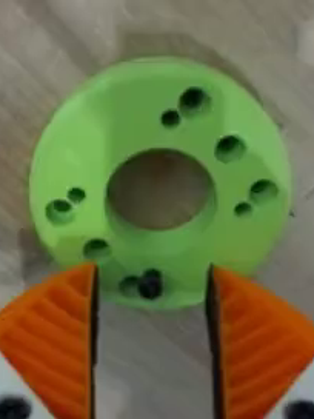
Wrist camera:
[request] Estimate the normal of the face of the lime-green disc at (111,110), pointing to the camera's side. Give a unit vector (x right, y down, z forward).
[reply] (0.03, 0.41, -0.91)
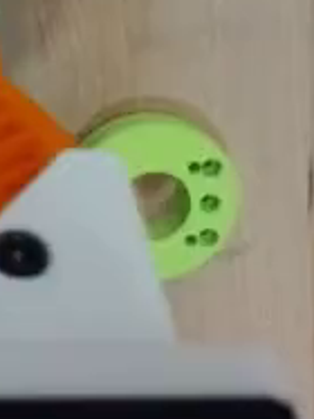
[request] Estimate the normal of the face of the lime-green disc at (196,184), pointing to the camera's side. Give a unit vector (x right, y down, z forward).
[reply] (0.31, 0.42, -0.85)
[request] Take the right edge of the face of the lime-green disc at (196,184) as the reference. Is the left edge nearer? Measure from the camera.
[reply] Yes
